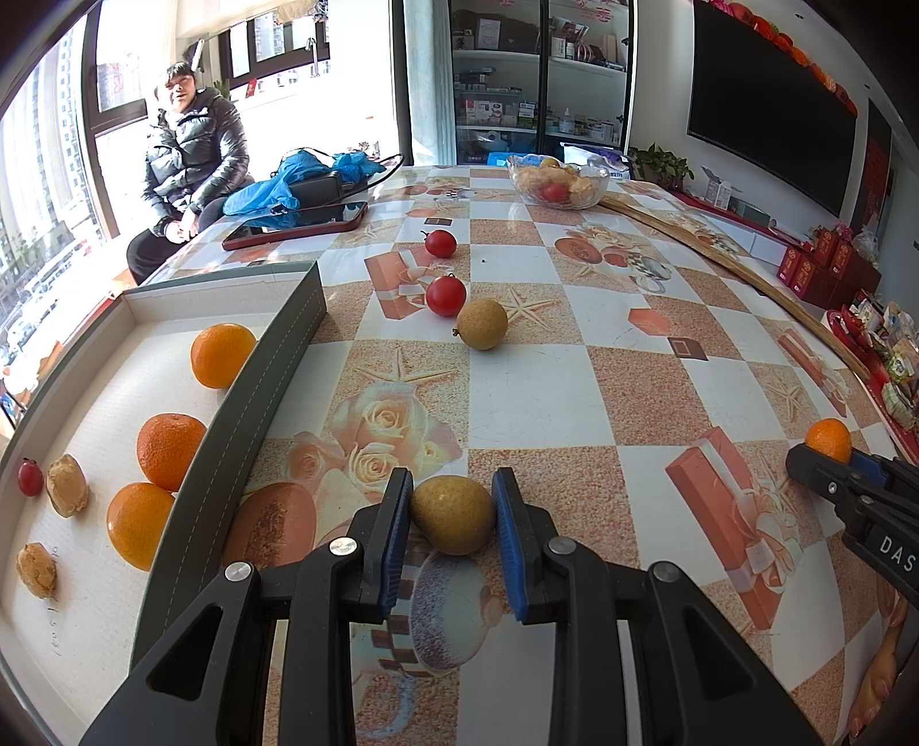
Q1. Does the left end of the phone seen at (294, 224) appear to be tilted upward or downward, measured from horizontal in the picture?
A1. down

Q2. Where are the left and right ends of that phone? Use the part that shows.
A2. (222, 240) and (368, 214)

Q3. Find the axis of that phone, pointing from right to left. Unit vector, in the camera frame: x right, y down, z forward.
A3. [-1.00, 0.05, -0.08]

